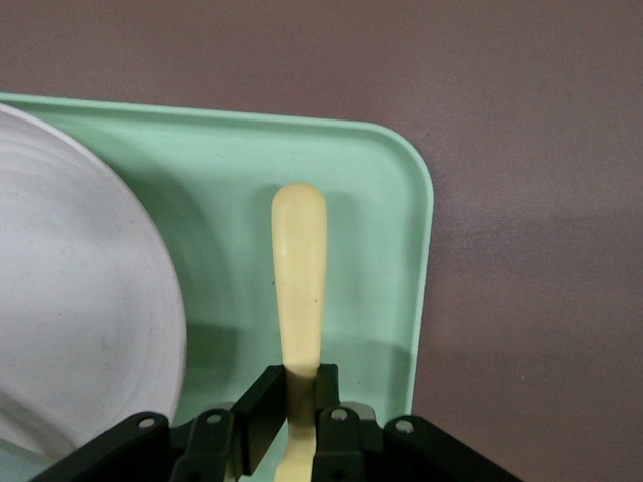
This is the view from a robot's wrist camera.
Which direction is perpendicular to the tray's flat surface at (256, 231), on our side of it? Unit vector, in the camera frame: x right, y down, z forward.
[-0.01, 0.09, -1.00]
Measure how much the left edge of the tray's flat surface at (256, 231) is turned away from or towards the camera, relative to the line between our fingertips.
away by 1°
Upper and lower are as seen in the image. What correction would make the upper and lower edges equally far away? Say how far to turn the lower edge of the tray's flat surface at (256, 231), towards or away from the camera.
turn it towards the camera by 4°
